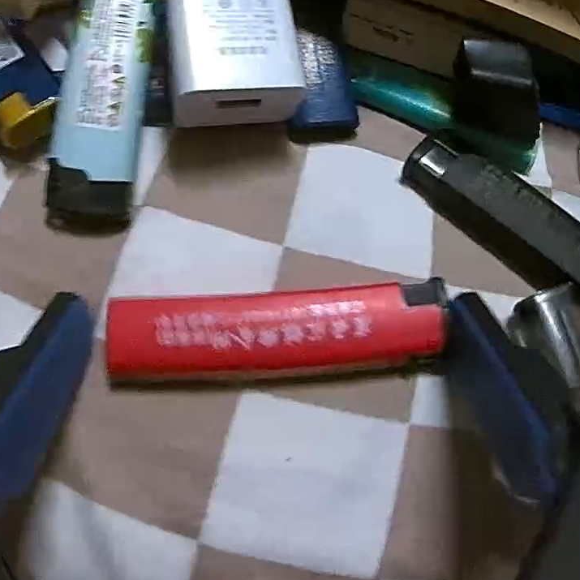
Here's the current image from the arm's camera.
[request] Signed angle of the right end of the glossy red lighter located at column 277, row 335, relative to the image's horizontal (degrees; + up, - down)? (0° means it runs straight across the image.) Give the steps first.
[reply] Ends: right column 448, row 320; left column 105, row 337
Result: 3
